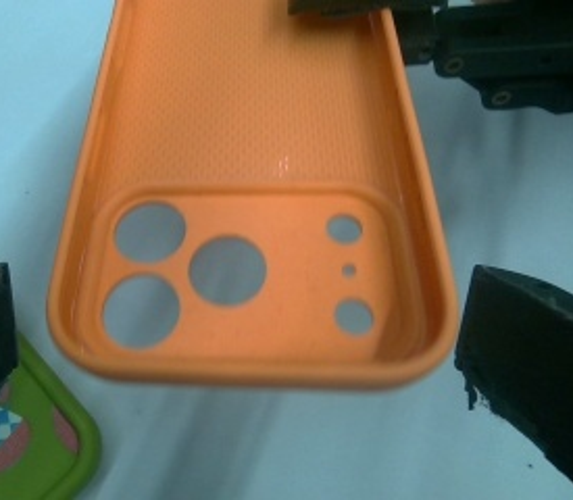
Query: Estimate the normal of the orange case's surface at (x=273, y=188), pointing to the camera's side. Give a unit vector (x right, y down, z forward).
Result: x=0.13, y=-0.44, z=-0.89
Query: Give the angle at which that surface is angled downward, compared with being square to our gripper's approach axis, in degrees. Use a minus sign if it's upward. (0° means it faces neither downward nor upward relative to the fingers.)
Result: -44
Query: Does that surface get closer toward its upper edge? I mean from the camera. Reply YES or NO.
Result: NO
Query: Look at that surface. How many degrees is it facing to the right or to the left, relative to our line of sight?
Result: Right by 7°.
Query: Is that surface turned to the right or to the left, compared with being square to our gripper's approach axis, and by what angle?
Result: Left by 3°.
